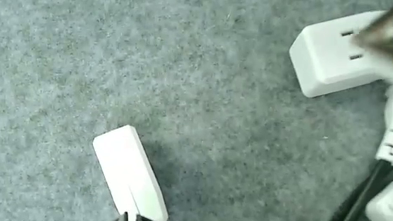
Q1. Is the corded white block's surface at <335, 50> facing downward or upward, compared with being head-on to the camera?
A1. upward

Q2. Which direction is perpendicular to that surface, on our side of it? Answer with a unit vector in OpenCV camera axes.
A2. x=0.03, y=-0.31, z=-0.95

